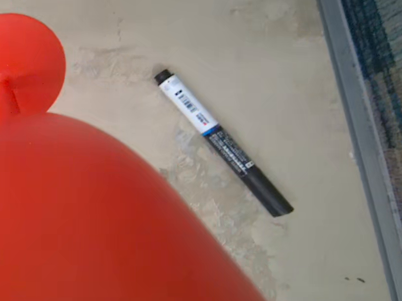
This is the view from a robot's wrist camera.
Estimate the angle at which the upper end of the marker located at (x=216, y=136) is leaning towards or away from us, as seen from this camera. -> Towards us by 4 degrees
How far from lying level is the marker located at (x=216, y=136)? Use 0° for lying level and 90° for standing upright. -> 1 degree
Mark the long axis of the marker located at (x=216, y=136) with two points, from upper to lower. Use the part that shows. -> (x=159, y=72) and (x=285, y=214)
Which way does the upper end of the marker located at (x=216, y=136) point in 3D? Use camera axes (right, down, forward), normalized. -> x=-0.57, y=-0.82, z=-0.07
